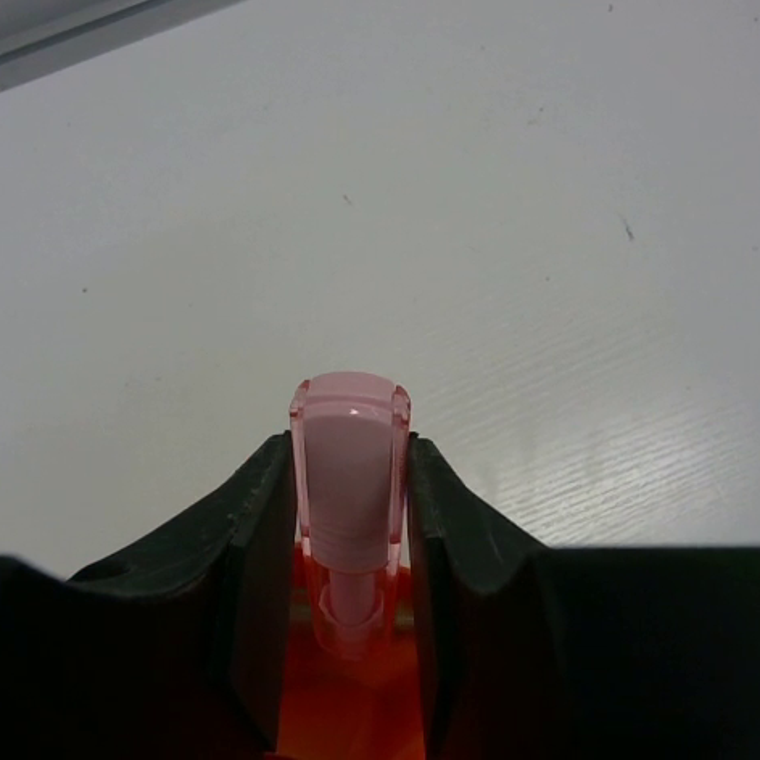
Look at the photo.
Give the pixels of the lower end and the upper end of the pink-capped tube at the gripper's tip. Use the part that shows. column 360, row 659 and column 347, row 372
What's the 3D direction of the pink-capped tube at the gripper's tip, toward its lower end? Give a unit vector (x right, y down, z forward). (0.01, 0.82, 0.58)
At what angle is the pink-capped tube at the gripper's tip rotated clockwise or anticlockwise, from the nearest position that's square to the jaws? 0 degrees
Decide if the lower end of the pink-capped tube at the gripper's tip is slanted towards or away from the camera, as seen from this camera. away from the camera
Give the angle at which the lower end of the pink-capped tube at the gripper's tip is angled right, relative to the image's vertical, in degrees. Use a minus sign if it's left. 3
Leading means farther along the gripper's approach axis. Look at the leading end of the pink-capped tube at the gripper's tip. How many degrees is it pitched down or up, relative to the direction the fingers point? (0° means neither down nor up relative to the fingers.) up by 75 degrees
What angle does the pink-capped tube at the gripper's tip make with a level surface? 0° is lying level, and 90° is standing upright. 52 degrees
